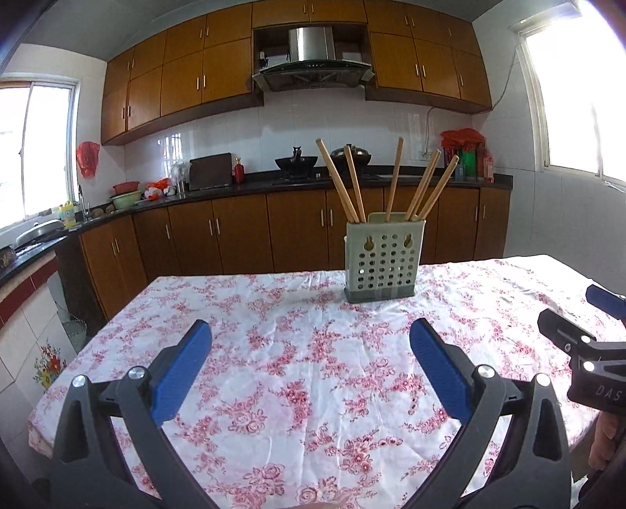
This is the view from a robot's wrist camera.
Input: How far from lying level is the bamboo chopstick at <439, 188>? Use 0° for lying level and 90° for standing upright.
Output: 61 degrees
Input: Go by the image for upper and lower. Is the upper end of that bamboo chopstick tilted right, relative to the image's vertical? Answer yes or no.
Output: Yes
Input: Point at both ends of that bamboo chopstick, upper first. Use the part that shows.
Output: <457, 155> and <419, 221>
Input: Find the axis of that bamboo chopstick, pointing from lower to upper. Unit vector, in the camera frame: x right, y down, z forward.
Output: (0.36, -0.75, -0.55)
